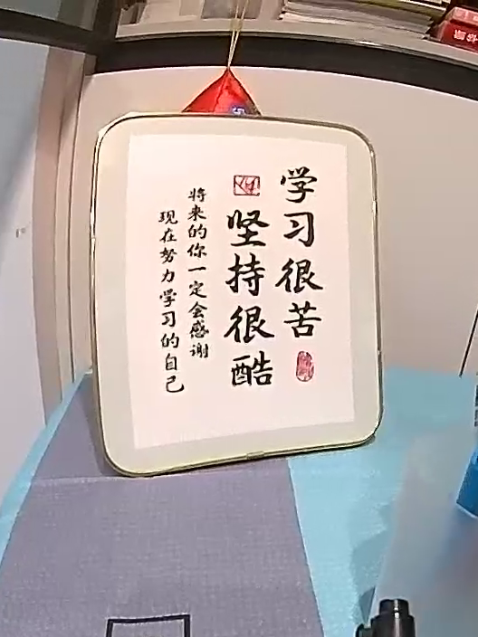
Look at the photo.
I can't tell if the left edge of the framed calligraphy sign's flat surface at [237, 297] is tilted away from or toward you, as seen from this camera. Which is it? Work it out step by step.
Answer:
Normal (right, down, forward): (0.26, -0.14, -0.96)
Result: Toward.
